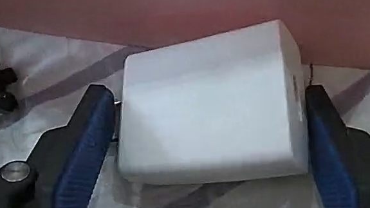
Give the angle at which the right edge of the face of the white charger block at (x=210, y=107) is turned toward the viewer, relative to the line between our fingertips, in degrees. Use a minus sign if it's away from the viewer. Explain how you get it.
Normal (right, down, forward): [-0.42, -0.27, -0.87]
Line between the fingertips: [1.00, 0.01, -0.04]
Result: 23
